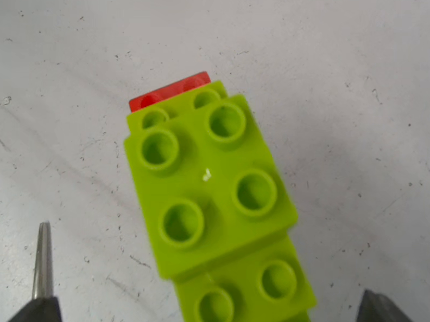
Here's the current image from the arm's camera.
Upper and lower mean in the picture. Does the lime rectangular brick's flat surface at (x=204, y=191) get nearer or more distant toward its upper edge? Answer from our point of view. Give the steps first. Normal (right, down, forward): [-0.07, -0.30, -0.95]
Result: More distant.
